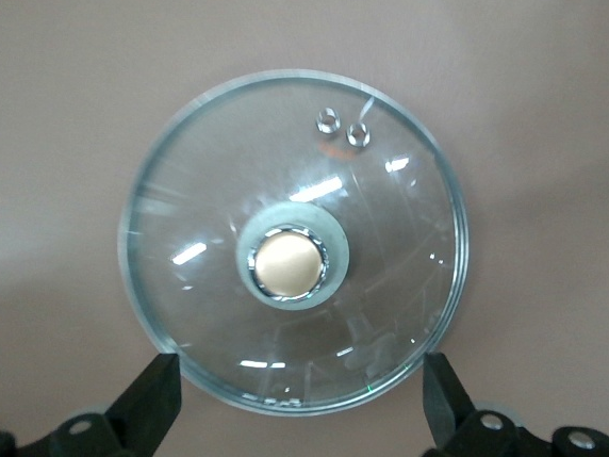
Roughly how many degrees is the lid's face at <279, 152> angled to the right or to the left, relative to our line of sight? 6 degrees left
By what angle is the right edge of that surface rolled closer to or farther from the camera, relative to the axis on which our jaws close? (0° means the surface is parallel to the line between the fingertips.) 1 degree farther
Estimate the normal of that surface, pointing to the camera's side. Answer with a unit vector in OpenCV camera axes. (-0.05, 0.12, -0.99)
